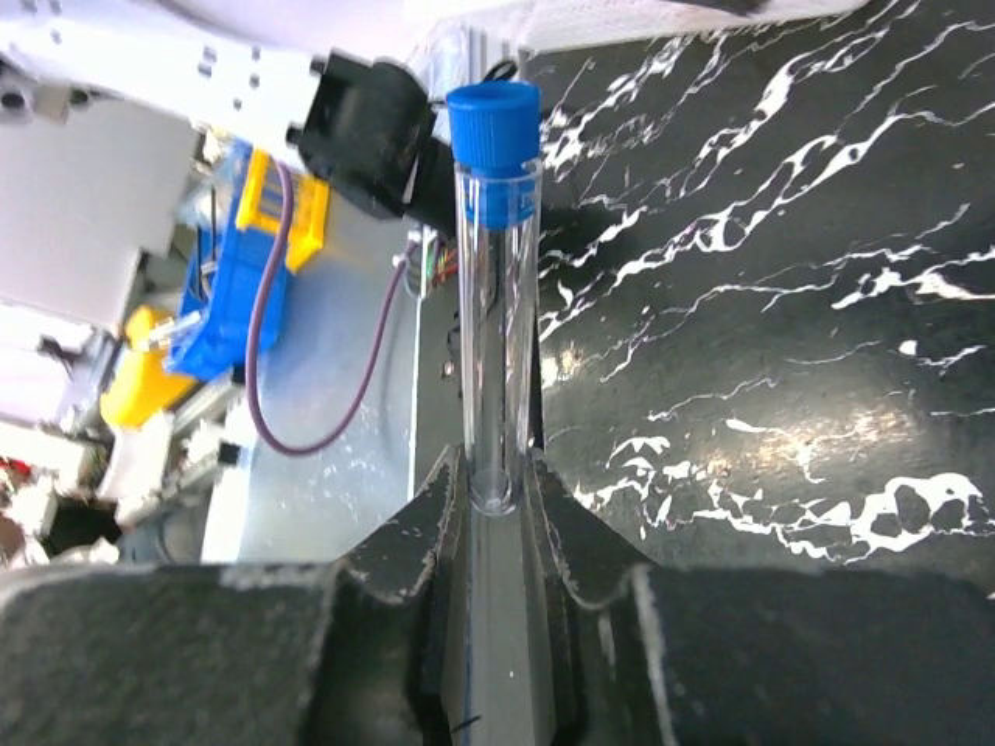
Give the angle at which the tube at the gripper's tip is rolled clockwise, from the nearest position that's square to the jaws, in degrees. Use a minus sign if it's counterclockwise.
0

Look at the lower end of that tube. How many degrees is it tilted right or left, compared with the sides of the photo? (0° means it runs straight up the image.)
Right by 1°.

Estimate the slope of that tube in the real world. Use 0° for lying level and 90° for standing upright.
38°.

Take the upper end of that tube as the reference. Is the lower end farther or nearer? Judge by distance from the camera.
Farther.

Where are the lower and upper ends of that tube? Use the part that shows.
(500,515) and (495,83)

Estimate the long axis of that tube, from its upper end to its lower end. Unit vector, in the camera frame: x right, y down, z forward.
(0.01, 0.78, 0.63)

